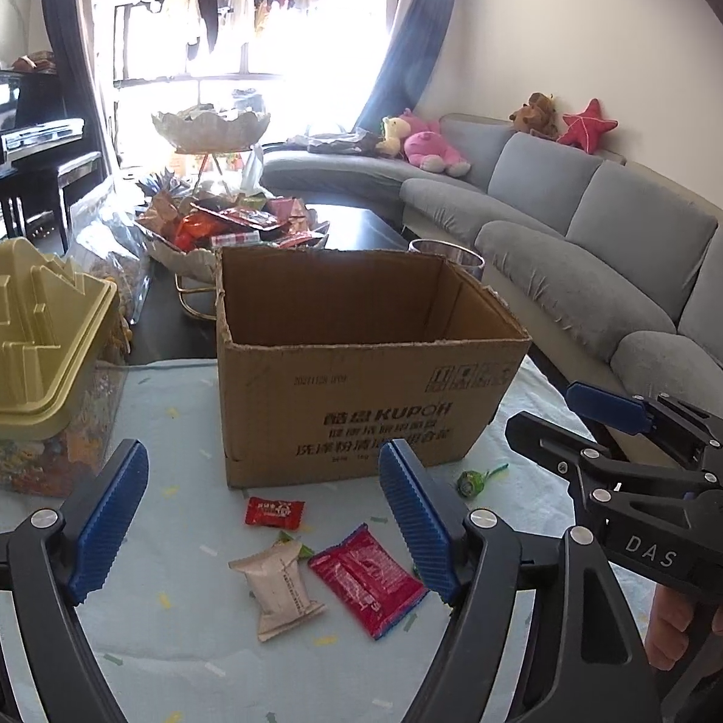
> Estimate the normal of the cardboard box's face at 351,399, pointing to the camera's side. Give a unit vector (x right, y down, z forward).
[0.30, 0.64, -0.71]
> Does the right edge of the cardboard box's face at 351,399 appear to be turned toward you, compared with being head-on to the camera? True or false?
False
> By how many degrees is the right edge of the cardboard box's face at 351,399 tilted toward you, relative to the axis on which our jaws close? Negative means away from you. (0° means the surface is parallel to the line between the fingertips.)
-5
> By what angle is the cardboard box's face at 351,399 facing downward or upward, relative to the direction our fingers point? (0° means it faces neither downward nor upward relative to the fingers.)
Down by 23°
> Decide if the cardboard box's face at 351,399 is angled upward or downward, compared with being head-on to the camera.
Down
